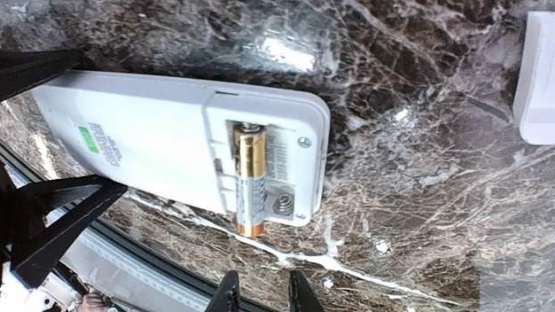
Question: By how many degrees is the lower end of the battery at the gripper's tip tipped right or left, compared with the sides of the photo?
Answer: 0°.

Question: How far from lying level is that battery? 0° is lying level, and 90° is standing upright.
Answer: 8°.

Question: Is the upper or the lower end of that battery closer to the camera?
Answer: Upper.

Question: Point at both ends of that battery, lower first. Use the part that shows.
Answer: 250,236 and 250,123

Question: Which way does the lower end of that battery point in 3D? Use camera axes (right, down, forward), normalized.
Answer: (-0.06, 0.81, 0.58)

